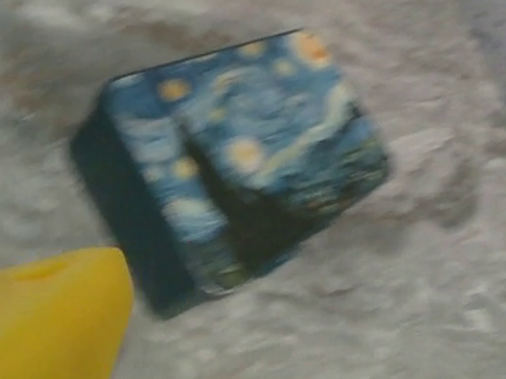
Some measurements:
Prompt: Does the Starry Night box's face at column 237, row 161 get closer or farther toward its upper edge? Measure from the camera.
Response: Farther.

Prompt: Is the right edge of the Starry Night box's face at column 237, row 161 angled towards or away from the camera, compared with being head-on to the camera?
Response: Away.

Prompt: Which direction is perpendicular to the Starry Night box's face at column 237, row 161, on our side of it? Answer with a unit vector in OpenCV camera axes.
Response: x=0.49, y=-0.34, z=-0.81

